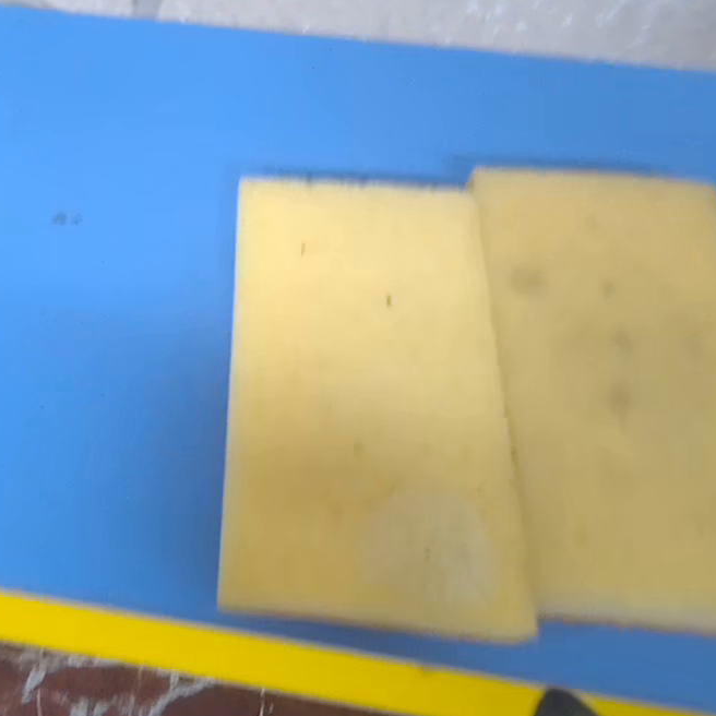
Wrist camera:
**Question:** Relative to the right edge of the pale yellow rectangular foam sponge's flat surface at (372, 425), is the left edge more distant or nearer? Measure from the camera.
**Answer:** nearer

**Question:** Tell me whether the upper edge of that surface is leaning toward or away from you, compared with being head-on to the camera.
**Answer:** away

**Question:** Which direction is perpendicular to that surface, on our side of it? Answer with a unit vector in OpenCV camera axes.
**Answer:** [0.23, -0.42, -0.88]

